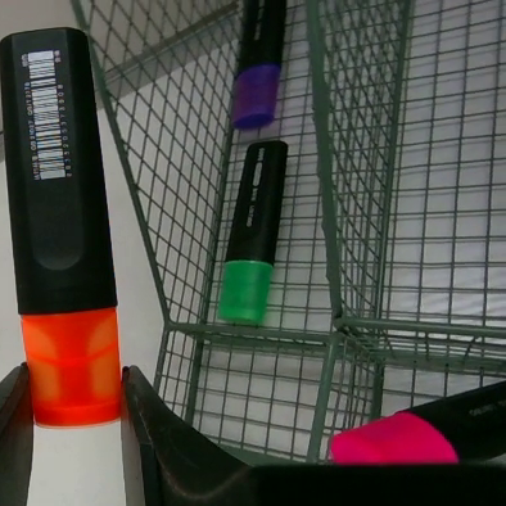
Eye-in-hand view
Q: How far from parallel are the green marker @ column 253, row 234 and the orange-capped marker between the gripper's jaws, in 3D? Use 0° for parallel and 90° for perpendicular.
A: 20°.
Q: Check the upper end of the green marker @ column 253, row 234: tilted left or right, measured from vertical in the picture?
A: Right.
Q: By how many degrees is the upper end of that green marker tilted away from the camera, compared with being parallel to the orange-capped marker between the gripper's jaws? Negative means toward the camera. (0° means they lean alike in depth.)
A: 15
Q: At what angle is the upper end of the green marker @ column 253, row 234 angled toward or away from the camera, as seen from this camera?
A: Away by 22°.
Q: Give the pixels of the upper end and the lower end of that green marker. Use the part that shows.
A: column 266, row 139 and column 240, row 324
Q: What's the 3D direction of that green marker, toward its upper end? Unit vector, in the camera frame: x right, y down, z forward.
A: [0.11, -0.94, 0.33]
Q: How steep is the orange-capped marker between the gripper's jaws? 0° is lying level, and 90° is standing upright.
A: 18°.
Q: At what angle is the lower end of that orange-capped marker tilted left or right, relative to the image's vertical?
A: Right by 6°.
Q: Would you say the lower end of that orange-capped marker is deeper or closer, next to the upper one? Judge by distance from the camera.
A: Closer.
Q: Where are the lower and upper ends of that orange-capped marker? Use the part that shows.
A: column 80, row 426 and column 38, row 30
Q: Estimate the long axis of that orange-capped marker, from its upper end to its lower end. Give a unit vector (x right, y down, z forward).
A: [0.12, 0.99, -0.08]
